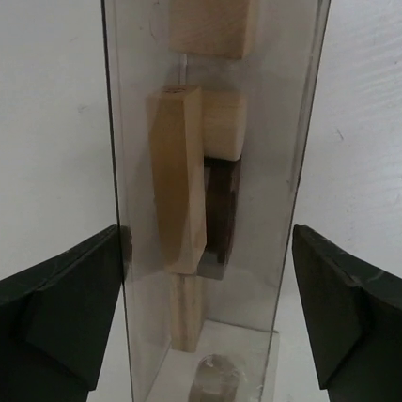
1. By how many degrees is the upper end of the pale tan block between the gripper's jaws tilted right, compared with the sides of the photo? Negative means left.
0
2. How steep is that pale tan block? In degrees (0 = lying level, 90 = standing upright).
1 degree.
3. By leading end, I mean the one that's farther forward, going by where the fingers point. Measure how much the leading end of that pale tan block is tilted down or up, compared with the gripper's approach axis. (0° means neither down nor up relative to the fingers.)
67 degrees up.
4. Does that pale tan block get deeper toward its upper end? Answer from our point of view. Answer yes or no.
No.
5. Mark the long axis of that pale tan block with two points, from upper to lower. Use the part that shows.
177,86 and 177,273
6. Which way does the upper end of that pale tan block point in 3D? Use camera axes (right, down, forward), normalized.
[0.03, -0.87, -0.49]
